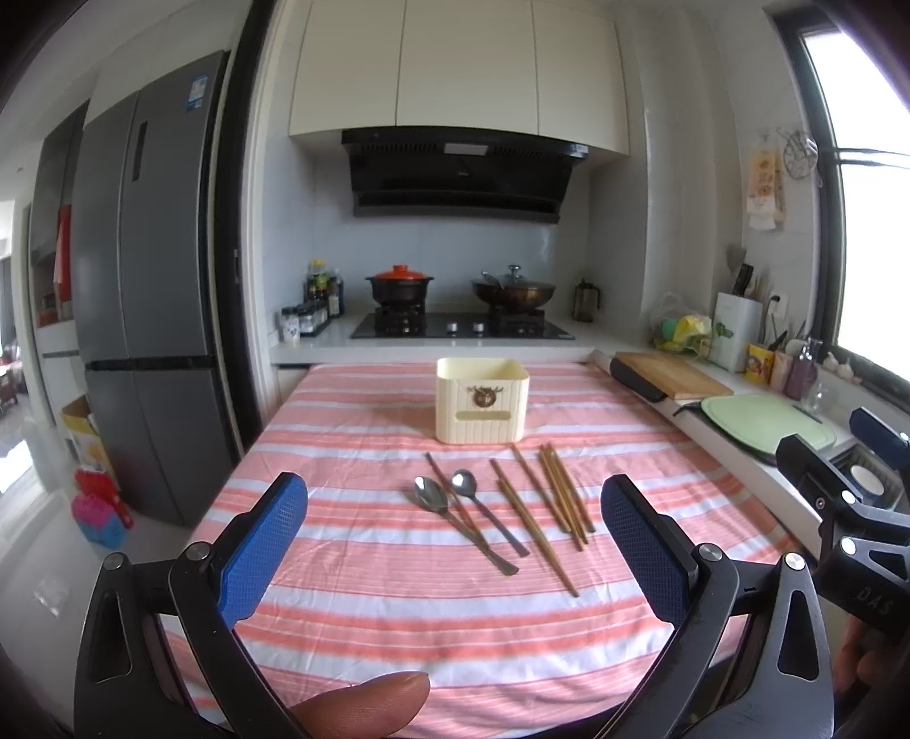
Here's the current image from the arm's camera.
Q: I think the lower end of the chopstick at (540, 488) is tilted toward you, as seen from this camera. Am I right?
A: yep
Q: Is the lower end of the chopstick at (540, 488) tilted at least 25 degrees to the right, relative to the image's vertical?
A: yep
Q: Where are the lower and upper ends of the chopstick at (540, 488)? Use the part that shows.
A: (569, 532) and (511, 444)
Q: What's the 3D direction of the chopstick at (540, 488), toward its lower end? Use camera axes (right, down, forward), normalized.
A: (0.21, 0.33, -0.92)
